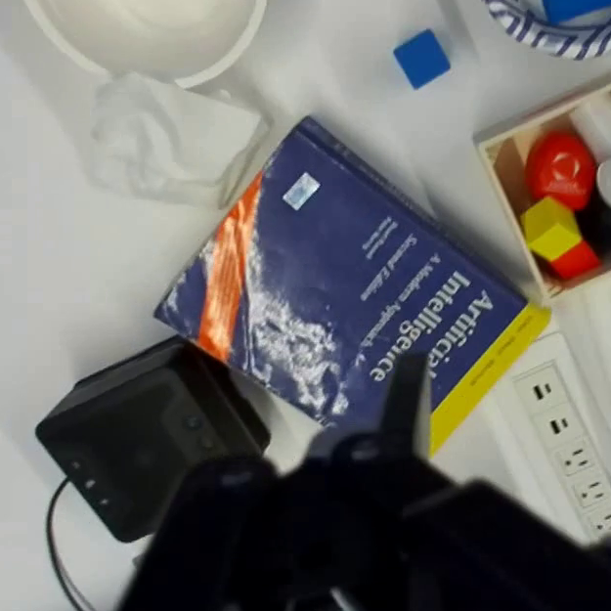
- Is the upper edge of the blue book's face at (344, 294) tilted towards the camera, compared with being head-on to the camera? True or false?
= true
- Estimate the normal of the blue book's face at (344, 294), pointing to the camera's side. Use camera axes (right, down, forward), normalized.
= x=-0.14, y=0.26, z=-0.95
